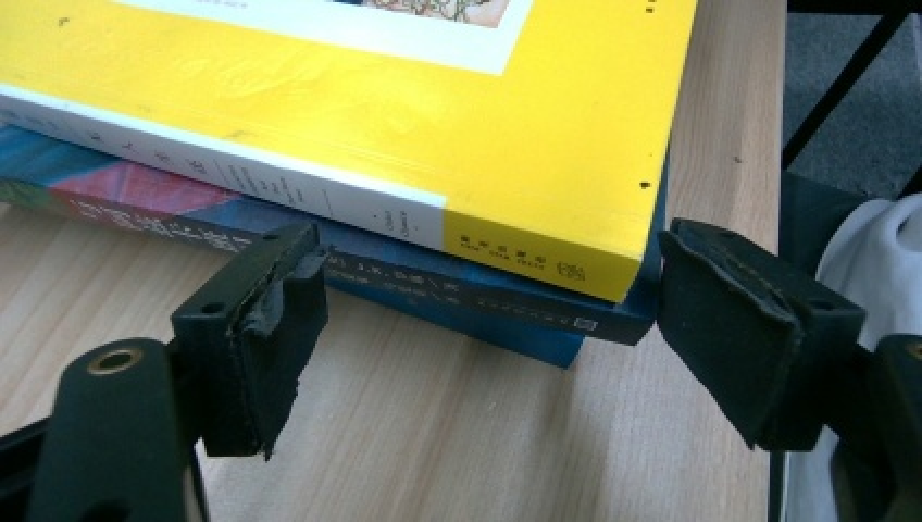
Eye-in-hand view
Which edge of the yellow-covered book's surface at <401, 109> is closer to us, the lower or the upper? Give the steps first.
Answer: Normal (right, down, forward): x=-0.05, y=-0.46, z=-0.88
Result: lower
